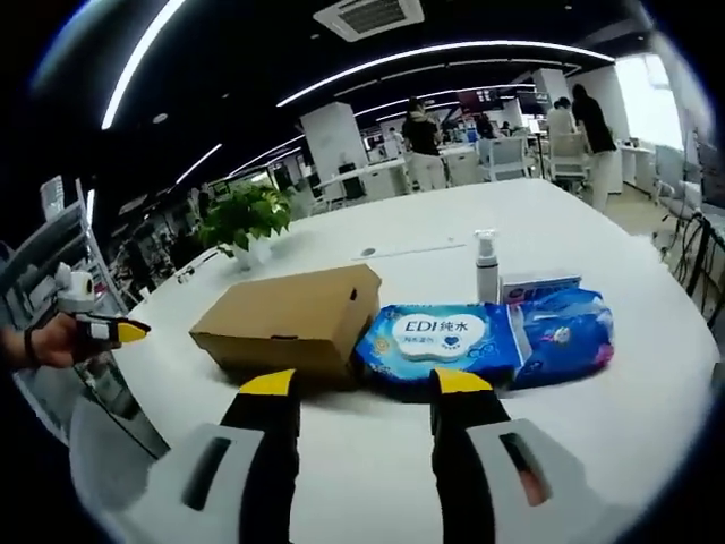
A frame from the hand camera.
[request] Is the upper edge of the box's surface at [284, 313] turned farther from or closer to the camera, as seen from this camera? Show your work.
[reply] Normal (right, down, forward): (-0.29, -0.84, -0.46)
Result: Farther
